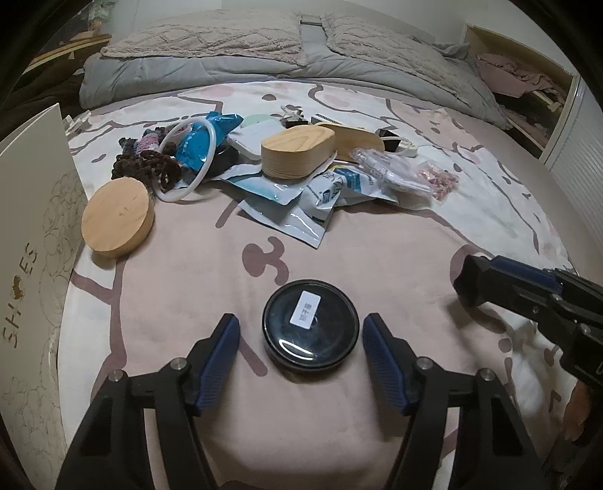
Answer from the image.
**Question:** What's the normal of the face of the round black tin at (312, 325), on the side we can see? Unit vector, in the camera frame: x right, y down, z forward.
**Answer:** [0.12, -0.64, -0.75]

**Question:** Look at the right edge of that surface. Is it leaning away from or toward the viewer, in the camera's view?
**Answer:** Away

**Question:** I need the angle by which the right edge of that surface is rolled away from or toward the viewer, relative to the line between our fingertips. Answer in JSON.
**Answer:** {"direction": "away", "degrees": 6}

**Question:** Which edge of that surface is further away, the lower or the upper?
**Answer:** The upper edge

